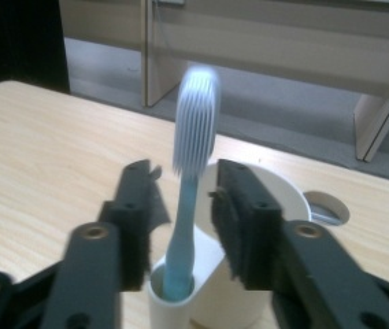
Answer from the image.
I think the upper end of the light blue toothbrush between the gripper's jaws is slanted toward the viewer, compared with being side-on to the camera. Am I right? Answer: Yes
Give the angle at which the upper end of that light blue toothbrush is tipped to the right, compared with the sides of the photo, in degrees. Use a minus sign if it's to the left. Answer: 6
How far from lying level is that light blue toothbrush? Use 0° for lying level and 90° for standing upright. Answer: 73°
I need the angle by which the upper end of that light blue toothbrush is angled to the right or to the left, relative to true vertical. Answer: 0°
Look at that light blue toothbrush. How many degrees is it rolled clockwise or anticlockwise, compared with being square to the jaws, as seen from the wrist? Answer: 3° clockwise
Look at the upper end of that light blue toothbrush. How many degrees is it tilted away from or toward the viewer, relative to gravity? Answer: 17° away
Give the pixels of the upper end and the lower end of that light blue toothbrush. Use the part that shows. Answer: (202, 66) and (175, 301)
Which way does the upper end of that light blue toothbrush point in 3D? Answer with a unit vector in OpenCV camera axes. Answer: (0.11, -0.93, -0.35)
